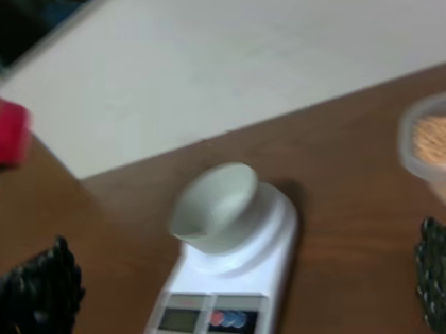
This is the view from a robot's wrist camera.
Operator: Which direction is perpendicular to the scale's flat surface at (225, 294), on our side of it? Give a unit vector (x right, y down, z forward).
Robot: (-0.56, -0.66, -0.50)
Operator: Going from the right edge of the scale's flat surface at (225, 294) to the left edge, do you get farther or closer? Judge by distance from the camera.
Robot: farther
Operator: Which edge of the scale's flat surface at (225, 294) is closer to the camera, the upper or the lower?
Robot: lower
